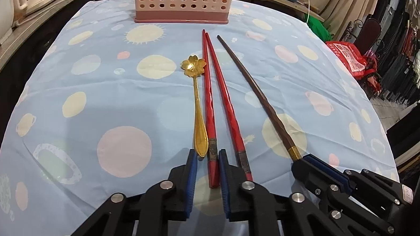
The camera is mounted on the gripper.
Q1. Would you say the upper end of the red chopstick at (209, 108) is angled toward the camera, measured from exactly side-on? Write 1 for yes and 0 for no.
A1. 0

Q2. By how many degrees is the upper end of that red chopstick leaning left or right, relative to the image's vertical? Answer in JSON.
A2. {"direction": "left", "degrees": 4}

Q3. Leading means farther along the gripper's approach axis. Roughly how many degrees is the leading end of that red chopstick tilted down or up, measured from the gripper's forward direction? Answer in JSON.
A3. {"direction": "up", "degrees": 38}

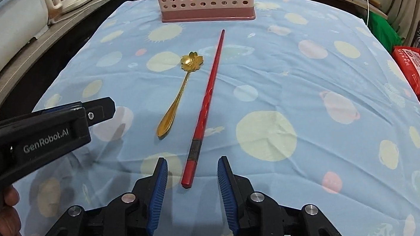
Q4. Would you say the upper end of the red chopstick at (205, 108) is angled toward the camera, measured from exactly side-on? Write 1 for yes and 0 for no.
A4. 0

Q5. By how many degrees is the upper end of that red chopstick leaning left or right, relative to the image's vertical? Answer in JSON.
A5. {"direction": "right", "degrees": 14}

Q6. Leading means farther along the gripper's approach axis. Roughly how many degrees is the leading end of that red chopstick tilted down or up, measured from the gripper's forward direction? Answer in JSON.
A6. {"direction": "up", "degrees": 39}

